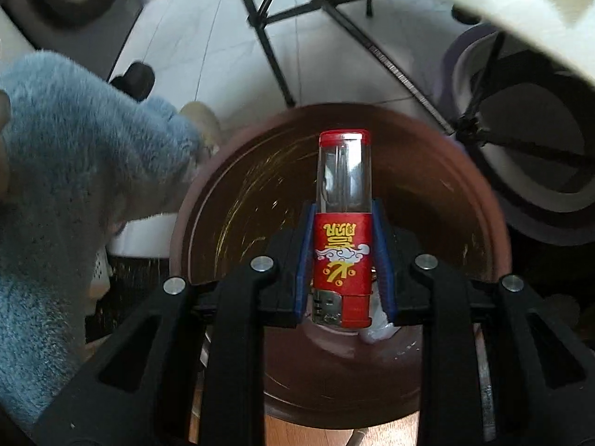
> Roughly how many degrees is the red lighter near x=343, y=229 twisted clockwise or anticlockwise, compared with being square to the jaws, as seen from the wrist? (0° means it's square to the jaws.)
1 deg clockwise
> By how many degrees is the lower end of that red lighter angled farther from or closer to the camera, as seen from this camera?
4 deg closer
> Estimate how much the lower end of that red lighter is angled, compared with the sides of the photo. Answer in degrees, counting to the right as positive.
-1
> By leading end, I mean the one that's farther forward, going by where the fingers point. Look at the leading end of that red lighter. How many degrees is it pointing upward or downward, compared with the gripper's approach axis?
53 deg up
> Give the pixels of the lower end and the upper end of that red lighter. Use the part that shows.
x=341, y=328 and x=344, y=129
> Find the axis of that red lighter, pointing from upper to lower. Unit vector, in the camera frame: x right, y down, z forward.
x=-0.05, y=1.00, z=-0.08
